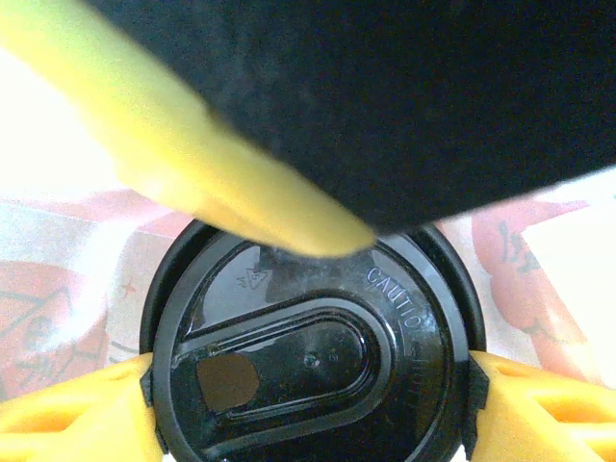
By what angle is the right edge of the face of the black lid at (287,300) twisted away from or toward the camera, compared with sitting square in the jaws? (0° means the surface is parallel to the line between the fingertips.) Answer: away from the camera by 1 degree
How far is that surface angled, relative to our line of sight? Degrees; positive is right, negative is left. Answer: -3
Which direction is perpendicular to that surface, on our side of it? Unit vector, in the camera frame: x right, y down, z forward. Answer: (0.00, -0.06, -1.00)
